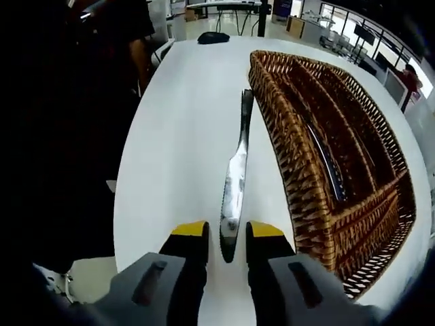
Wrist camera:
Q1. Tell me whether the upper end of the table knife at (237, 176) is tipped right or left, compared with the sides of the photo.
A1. Right

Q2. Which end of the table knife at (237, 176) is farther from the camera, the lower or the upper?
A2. The upper end

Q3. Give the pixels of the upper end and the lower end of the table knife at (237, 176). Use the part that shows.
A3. (248, 89) and (222, 261)

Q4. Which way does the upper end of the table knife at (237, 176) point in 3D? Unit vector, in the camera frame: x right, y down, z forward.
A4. [0.19, -0.89, 0.41]

